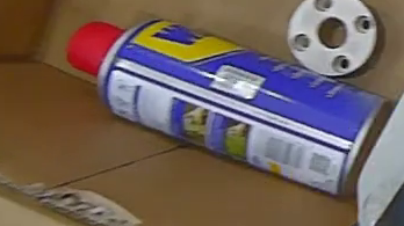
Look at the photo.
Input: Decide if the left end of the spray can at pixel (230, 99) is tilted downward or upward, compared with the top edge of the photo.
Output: up
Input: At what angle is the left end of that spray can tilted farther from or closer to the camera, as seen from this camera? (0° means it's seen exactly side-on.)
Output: 25 degrees farther
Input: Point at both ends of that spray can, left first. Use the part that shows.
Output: (71, 37) and (365, 149)
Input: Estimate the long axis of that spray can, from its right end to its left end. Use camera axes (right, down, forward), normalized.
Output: x=-0.82, y=-0.39, z=0.43
